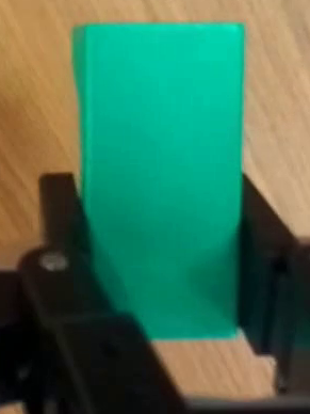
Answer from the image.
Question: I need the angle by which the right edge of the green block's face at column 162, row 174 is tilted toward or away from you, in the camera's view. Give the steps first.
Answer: Normal (right, down, forward): [0.16, 0.20, -0.97]
Result: Away from me by 10°.

